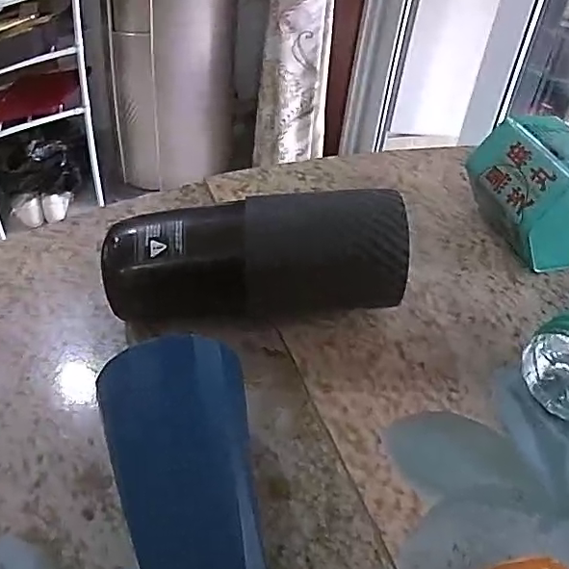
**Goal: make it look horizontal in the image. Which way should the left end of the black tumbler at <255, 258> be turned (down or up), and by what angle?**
turn it 4 deg up

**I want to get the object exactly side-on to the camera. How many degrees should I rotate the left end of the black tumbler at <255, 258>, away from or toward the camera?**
0 deg

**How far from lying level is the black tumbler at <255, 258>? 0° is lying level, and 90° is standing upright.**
3 deg

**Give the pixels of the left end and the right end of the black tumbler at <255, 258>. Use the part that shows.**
<102, 276> and <409, 252>

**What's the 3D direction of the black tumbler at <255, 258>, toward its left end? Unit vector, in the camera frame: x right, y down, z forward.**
[-1.00, 0.06, -0.04]

